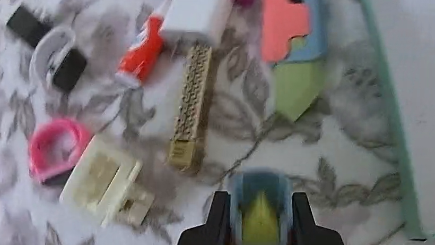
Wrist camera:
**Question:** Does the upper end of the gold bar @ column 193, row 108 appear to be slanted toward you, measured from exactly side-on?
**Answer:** no

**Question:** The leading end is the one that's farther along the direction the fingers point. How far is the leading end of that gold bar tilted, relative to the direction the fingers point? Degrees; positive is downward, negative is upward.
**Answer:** -54

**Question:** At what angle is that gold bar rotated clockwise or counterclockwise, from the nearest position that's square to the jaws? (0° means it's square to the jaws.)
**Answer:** 7 deg CW

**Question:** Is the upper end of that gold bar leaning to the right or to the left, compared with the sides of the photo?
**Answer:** right

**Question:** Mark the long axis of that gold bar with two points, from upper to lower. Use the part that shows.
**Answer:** column 206, row 43 and column 182, row 173

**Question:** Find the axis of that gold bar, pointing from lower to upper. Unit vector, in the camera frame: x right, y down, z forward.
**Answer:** [0.14, -0.94, 0.32]

